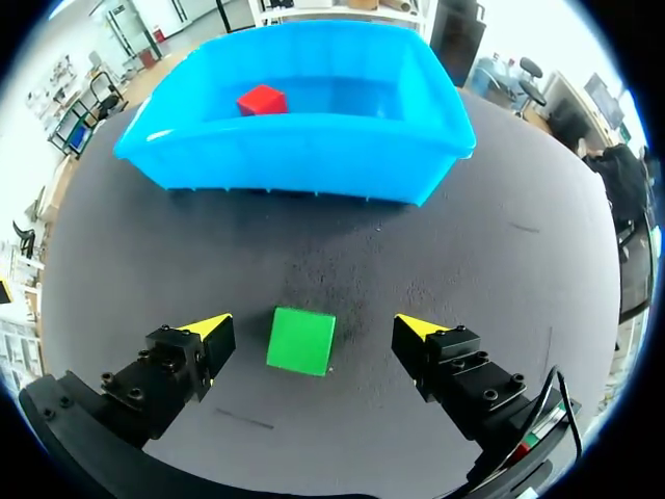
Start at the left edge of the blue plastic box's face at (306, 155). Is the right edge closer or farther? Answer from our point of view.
Closer
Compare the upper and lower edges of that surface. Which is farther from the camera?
Lower
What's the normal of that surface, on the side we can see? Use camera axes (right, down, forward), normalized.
(-0.11, 0.97, -0.21)
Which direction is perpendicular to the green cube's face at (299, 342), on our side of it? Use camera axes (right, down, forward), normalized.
(0.05, -0.27, -0.96)
